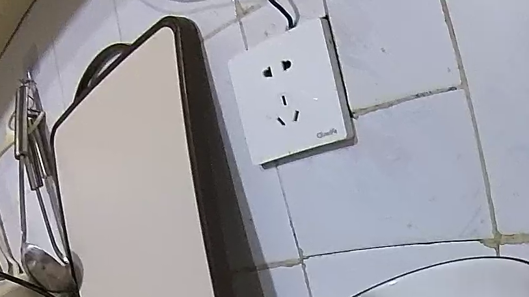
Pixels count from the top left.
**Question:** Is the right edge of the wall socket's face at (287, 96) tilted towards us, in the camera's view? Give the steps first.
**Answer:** Normal (right, down, forward): x=-0.67, y=0.10, z=-0.74
Result: Yes

